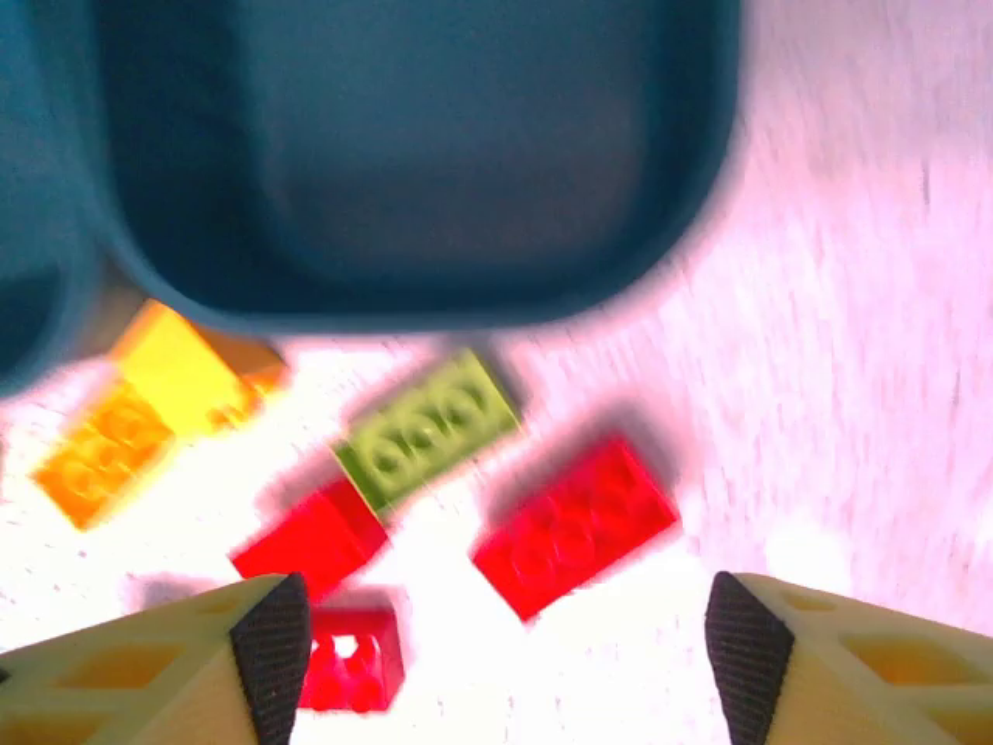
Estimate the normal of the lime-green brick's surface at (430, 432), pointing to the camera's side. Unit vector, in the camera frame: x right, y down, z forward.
(-0.22, 0.16, -0.96)
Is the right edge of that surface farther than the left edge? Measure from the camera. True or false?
false
